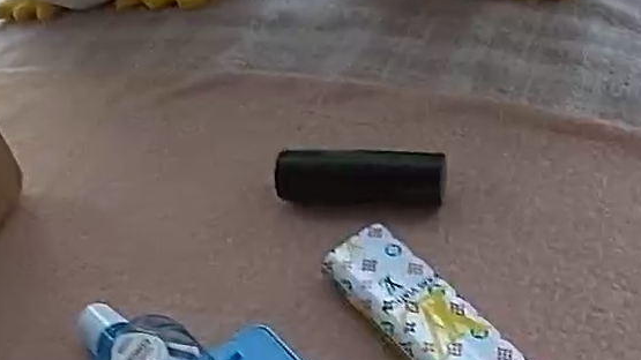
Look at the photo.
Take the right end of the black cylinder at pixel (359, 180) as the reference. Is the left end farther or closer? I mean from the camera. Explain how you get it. Ends: left (273, 178); right (445, 185)
Axis, right to left (right, down, forward): x=-0.96, y=-0.03, z=0.29
Result: farther
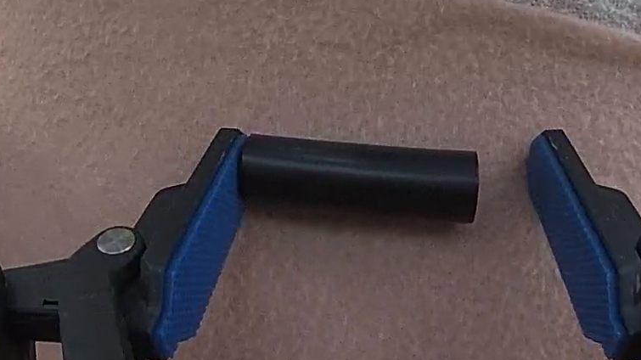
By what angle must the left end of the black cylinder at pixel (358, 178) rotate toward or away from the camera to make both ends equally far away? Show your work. Ends: left (239, 166); right (478, 185)
Axis, right to left (right, down, forward): x=-0.98, y=-0.09, z=0.15
Result: turn it 5 degrees toward the camera
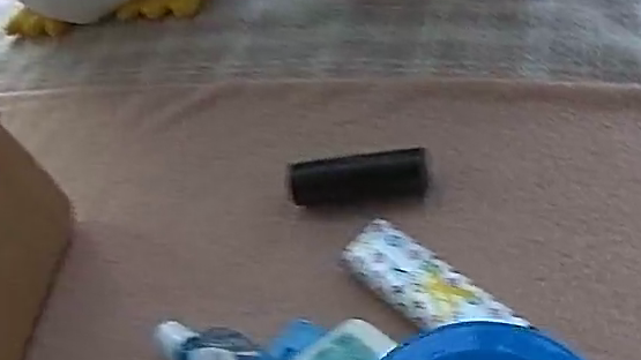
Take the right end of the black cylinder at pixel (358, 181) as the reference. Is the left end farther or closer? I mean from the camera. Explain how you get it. Ends: left (287, 190); right (430, 172)
Axis, right to left (right, down, forward): x=-0.95, y=0.12, z=0.30
Result: farther
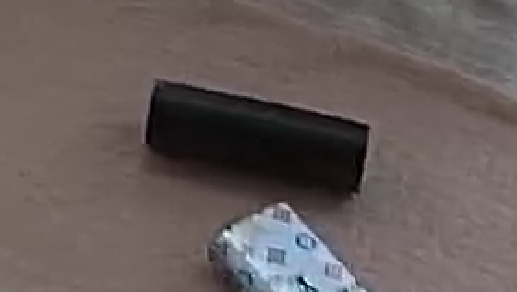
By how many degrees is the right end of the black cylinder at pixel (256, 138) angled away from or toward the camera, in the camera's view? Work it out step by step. Ends: right (366, 163); left (144, 114)
Axis, left to right (right, down, forward): x=0.98, y=0.20, z=-0.04
Result: 3 degrees toward the camera
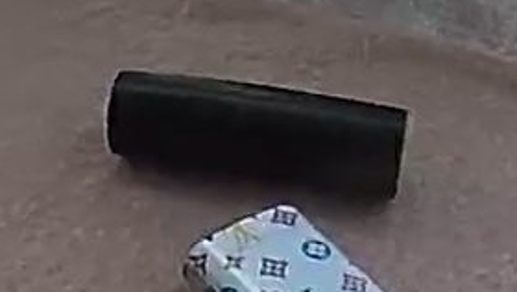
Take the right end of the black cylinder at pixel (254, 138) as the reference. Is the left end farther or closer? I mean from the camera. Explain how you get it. Ends: left (104, 117); right (402, 165)
Axis, right to left (right, down, forward): x=-0.98, y=-0.15, z=0.15
Result: farther
